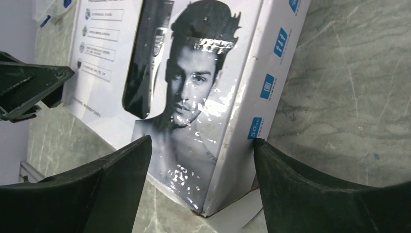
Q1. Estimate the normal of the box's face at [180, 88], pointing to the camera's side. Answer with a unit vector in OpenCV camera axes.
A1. (-0.62, -0.04, -0.78)

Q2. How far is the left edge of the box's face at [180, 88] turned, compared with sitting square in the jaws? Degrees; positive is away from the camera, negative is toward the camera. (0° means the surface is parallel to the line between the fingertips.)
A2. 37

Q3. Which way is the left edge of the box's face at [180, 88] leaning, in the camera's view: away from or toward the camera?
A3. away

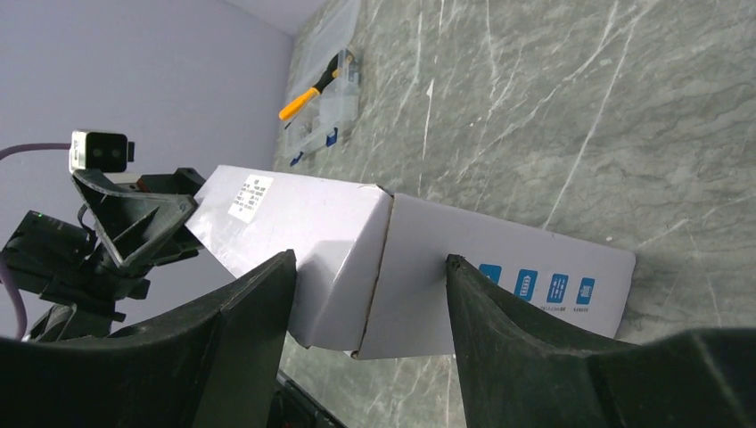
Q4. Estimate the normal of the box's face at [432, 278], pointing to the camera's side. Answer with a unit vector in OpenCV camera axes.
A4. (0.54, 0.17, -0.82)

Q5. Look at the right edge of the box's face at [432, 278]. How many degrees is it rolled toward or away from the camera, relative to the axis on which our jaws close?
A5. 34° away

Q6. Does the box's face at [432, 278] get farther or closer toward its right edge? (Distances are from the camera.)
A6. farther

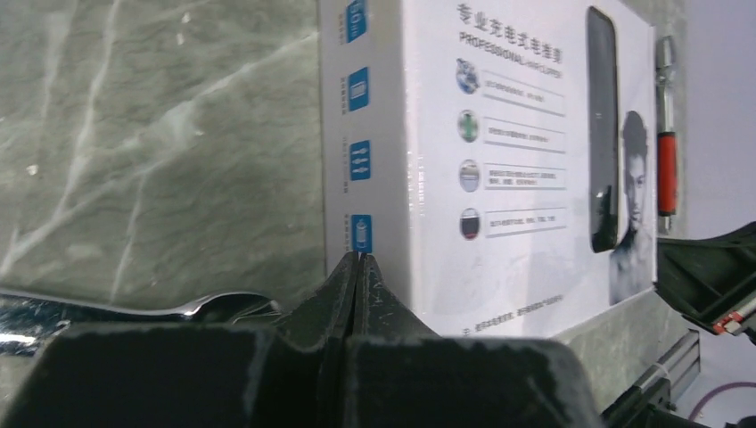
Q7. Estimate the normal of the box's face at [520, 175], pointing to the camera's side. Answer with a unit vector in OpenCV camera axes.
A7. (0.62, 0.00, -0.78)

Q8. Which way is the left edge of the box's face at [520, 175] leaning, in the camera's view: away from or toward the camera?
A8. toward

